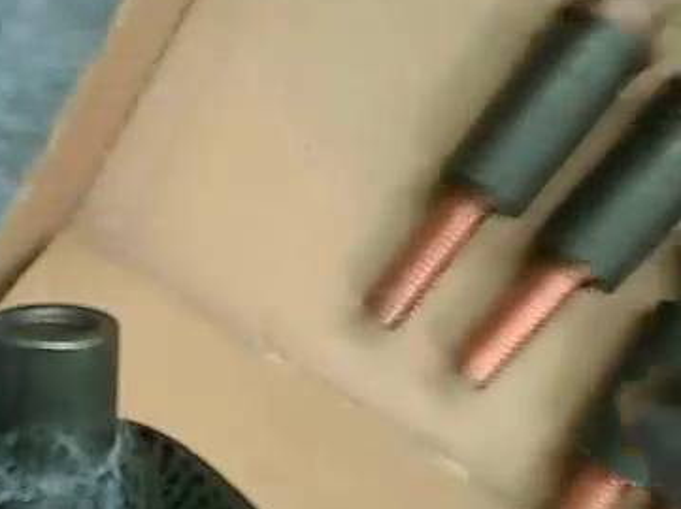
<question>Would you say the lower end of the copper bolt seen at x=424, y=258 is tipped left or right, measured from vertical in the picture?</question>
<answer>Left.</answer>
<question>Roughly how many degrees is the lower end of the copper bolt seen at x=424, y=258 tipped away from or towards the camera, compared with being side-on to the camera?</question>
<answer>0°.</answer>
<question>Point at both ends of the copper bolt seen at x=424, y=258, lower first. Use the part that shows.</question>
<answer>x=377, y=322 and x=474, y=192</answer>
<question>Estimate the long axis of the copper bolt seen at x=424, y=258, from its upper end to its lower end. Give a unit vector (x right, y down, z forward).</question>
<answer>x=-0.56, y=0.82, z=0.04</answer>
